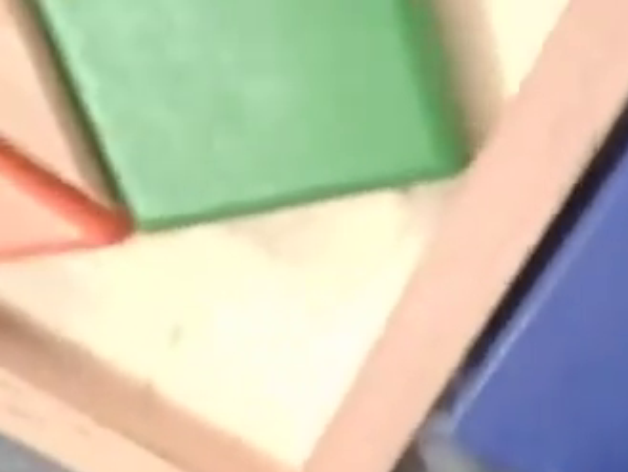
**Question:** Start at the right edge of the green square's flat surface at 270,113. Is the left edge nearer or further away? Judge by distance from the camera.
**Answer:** Further away

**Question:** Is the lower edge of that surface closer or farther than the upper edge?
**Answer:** Farther

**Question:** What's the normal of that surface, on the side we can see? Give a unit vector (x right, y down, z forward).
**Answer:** (-0.34, 0.29, -0.89)

